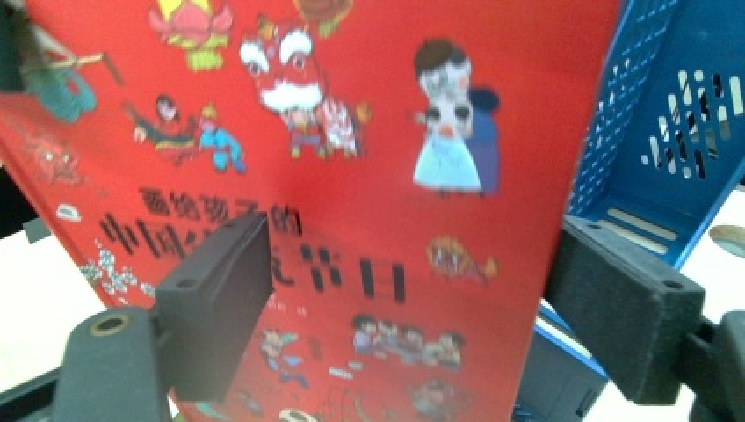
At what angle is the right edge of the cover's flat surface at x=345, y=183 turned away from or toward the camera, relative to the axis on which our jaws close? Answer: Toward by 18 degrees
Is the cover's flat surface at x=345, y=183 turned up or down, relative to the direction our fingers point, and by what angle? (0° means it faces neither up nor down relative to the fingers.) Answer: Down by 17 degrees
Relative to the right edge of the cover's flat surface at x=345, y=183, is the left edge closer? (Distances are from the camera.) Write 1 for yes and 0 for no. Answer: 0
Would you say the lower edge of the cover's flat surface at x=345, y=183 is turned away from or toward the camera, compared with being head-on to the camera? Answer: Away
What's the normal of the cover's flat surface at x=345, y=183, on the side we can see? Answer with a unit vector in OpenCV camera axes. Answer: x=-0.31, y=0.55, z=-0.78
